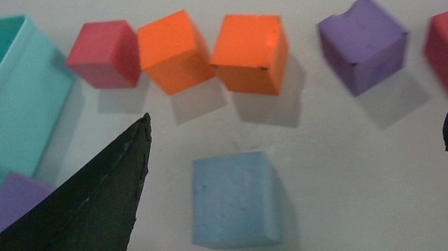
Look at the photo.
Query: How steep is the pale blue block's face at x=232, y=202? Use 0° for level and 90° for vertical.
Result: 1 deg
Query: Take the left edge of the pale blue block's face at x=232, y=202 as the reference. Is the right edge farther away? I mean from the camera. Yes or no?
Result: No
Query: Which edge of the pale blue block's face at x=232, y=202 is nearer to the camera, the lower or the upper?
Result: Lower
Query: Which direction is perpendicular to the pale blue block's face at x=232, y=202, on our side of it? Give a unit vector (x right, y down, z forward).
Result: x=-0.31, y=-0.38, z=-0.87
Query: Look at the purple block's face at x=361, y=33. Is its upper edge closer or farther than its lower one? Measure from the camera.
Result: Farther
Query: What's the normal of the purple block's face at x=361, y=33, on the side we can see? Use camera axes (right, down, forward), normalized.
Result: x=-0.36, y=-0.35, z=-0.86
